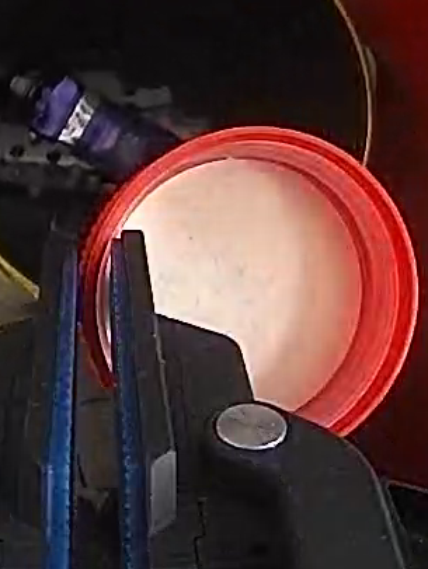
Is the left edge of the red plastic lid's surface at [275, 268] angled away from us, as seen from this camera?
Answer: No.
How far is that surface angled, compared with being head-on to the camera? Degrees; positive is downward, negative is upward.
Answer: 2
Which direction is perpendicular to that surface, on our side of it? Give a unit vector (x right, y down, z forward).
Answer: (0.22, 0.06, -0.97)
